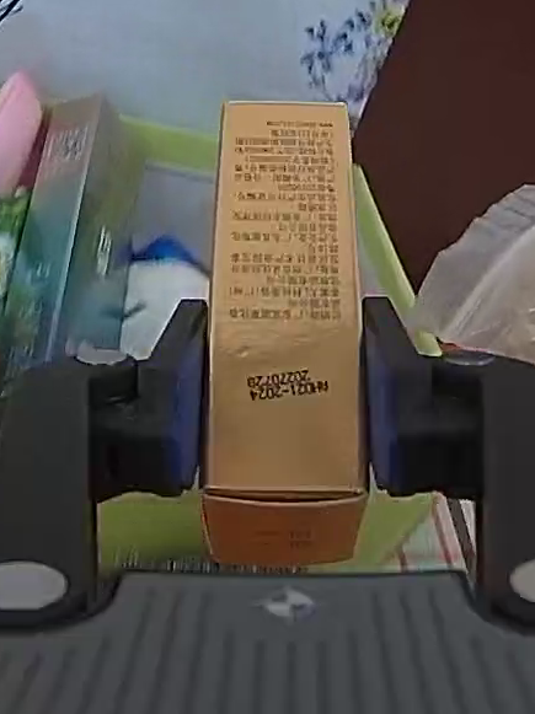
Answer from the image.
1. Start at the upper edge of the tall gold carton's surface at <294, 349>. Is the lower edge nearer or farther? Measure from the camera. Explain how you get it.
Normal (right, down, forward): [-0.01, -0.54, -0.84]
Result: nearer
